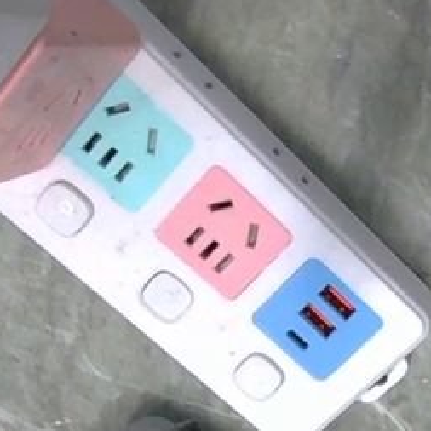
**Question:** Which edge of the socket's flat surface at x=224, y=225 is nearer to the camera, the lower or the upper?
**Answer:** Upper.

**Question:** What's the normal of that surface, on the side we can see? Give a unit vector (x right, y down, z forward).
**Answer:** [-0.30, 0.23, -0.93]

